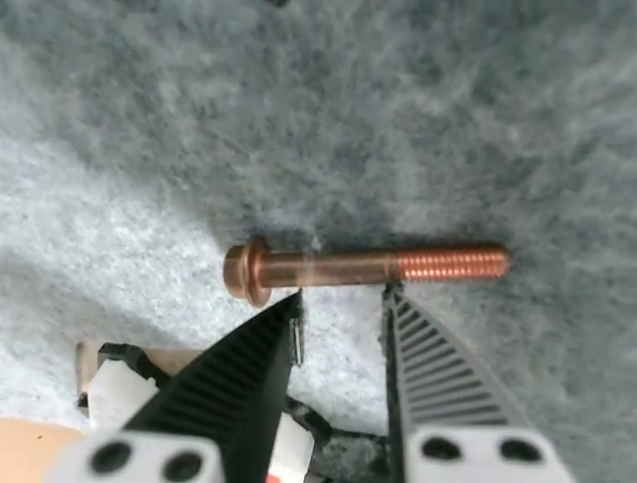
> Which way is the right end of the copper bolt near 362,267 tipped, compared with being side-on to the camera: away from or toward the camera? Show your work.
Ends: right 510,259; left 223,275
Axis, left to right (right, down, forward): (0.96, -0.07, -0.25)
Result: toward the camera
